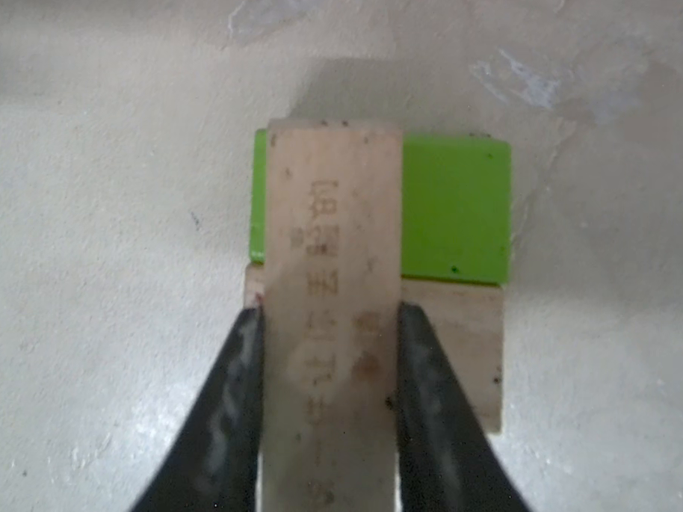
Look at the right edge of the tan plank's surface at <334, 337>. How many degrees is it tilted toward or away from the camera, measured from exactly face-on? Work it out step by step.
Normal (right, down, forward): [0.04, 0.30, -0.95]
Result: away from the camera by 2°
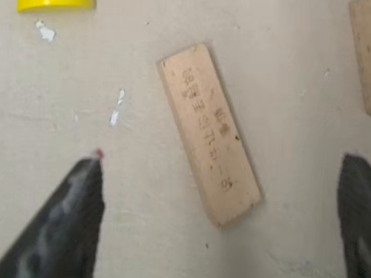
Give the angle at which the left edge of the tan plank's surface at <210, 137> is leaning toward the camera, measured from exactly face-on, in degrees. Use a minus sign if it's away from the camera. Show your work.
Normal (right, down, forward): [0.21, 0.10, -0.97]
Result: 15
